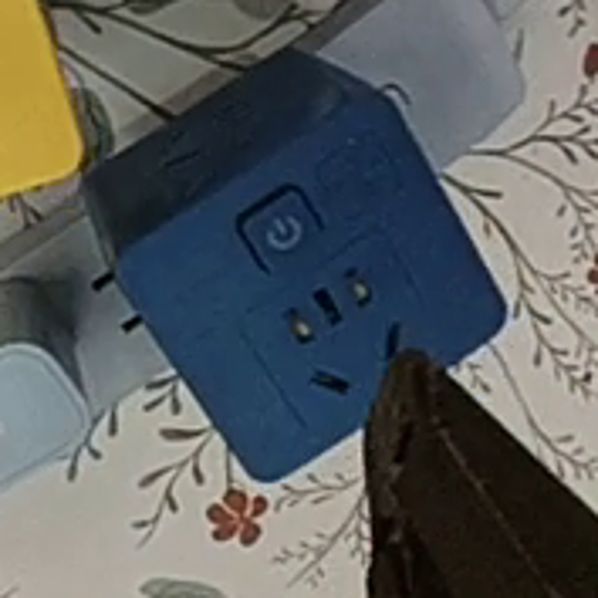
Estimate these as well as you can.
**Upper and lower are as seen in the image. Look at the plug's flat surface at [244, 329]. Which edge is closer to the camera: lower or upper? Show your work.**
Normal (right, down, forward): (0.27, 0.33, -0.90)
Result: The upper edge.

